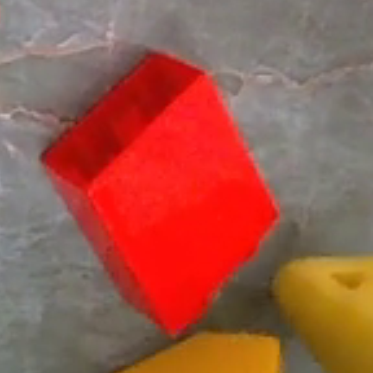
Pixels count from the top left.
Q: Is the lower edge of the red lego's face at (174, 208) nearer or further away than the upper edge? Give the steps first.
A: Normal (right, down, forward): [0.63, 0.33, -0.70]
Result: further away
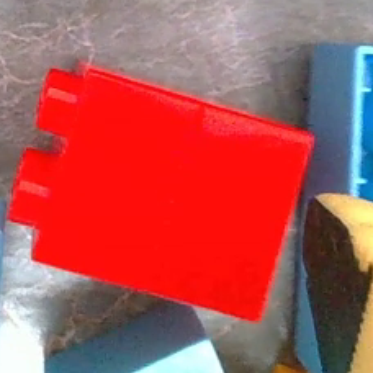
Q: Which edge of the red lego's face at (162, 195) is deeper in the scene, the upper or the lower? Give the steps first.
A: Normal (right, down, forward): [0.20, 0.32, -0.93]
Result: lower
